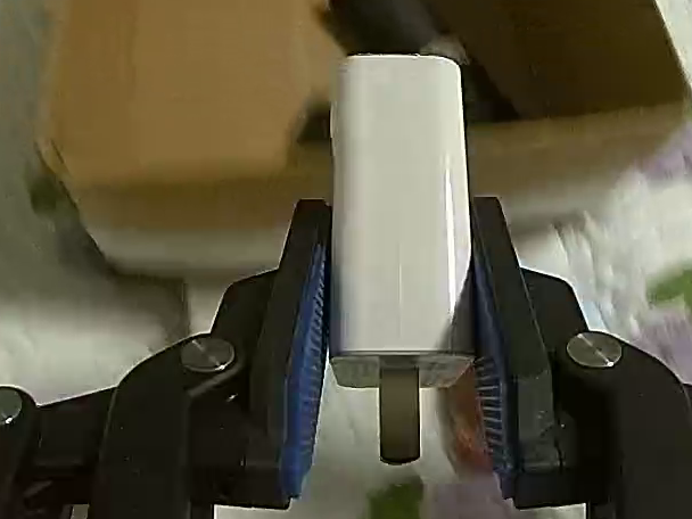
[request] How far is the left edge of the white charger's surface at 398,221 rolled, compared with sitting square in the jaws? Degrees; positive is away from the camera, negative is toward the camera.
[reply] -3
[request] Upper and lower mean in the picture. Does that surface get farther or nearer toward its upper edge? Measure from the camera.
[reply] farther
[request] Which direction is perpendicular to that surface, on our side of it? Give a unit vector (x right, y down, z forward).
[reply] [0.01, -0.31, -0.95]
